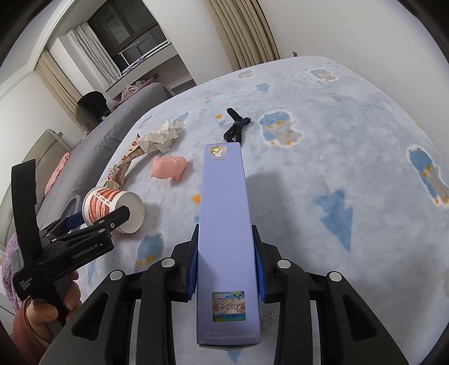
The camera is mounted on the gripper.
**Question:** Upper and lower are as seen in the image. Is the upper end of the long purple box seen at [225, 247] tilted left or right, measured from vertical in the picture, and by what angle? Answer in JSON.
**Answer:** {"direction": "left", "degrees": 1}

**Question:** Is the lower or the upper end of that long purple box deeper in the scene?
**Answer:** The upper end.

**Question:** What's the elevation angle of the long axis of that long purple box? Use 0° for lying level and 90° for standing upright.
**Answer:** 1 deg.

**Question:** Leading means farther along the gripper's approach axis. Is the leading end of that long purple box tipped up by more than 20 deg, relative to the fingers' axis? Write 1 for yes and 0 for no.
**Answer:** 1

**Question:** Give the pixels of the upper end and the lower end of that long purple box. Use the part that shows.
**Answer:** [223, 142] and [228, 349]

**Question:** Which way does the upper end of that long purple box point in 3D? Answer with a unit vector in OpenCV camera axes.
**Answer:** [-0.02, -0.75, 0.66]

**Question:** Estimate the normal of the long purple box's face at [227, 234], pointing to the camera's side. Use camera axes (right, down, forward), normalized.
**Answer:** [-0.06, -0.65, -0.76]

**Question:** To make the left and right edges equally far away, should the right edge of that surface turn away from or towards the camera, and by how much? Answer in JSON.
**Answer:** {"turn": "away", "degrees": 3}

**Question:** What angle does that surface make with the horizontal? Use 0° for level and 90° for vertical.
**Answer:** 19 deg.

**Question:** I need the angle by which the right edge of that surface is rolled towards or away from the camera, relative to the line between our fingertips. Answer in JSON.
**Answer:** {"direction": "towards", "degrees": 4}

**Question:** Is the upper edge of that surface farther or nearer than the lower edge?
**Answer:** Farther.

